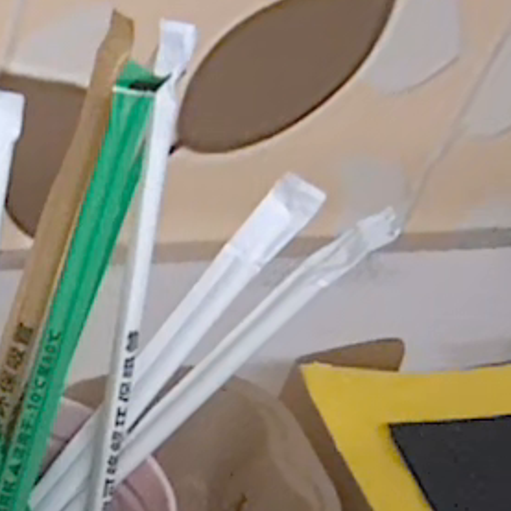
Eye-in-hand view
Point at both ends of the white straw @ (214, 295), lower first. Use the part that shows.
(126, 402) and (308, 180)

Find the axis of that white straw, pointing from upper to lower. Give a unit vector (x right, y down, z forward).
[-0.64, 0.75, 0.12]

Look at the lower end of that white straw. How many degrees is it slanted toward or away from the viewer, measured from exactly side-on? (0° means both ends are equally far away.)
Away by 9 degrees

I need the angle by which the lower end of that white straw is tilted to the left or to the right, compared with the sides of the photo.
Left by 39 degrees

